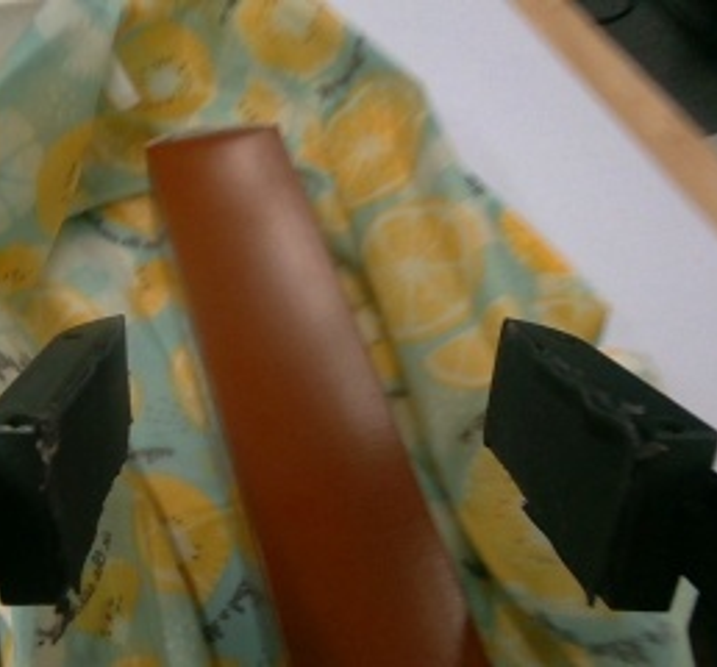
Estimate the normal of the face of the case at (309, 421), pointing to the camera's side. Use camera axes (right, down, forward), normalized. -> [0.26, -0.43, -0.87]
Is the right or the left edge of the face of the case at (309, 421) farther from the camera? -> right
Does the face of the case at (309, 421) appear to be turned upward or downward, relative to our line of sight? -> up
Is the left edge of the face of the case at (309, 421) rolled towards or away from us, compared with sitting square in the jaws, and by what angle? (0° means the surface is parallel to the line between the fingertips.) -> 5° towards
